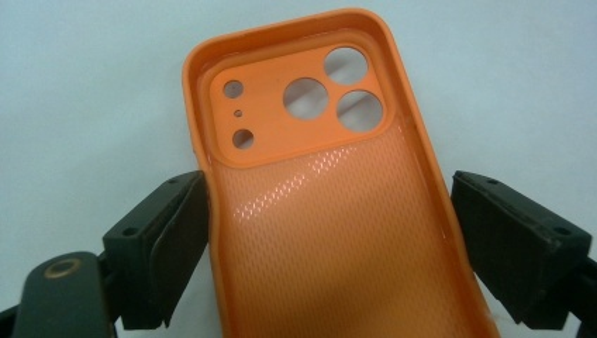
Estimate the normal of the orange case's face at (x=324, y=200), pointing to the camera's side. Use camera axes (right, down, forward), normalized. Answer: (-0.06, -0.24, -0.97)
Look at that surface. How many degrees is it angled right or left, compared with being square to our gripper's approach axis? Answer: Left by 4°
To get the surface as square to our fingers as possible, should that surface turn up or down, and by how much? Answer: Turn it down by 32°
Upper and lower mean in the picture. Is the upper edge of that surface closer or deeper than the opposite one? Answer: Deeper
